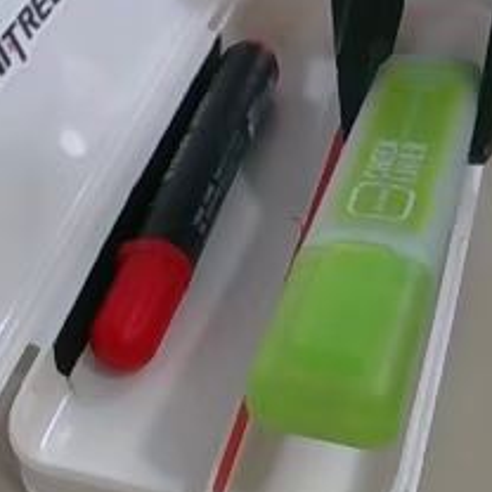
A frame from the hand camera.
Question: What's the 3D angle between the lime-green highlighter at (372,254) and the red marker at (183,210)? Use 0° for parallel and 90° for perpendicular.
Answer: 3°.

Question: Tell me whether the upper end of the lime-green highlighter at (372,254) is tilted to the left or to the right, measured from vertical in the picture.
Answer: Right.

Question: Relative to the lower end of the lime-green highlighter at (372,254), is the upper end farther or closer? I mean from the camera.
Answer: Farther.

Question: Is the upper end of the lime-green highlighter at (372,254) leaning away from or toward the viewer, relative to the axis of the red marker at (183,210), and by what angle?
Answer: Away by 2°.

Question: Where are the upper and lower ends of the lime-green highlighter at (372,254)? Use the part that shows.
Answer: (434,55) and (312,441)

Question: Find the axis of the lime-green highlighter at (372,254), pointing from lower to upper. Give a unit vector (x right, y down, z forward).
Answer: x=0.29, y=-0.66, z=0.69

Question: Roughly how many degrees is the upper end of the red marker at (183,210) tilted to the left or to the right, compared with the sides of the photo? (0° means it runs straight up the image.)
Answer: Right by 25°.

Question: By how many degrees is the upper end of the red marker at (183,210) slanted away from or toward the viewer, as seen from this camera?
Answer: Away by 44°.

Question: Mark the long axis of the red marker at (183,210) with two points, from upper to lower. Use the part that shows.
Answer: (260,44) and (110,369)

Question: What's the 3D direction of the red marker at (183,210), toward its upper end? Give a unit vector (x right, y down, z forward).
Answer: x=0.27, y=-0.70, z=0.66

